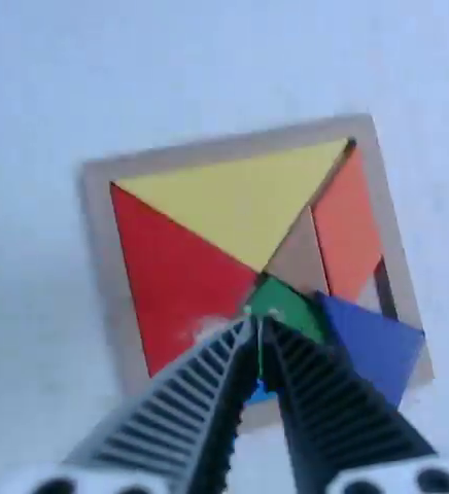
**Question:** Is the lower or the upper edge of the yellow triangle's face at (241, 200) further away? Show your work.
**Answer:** Normal (right, down, forward): (-0.03, -0.12, -0.99)
Result: the upper edge

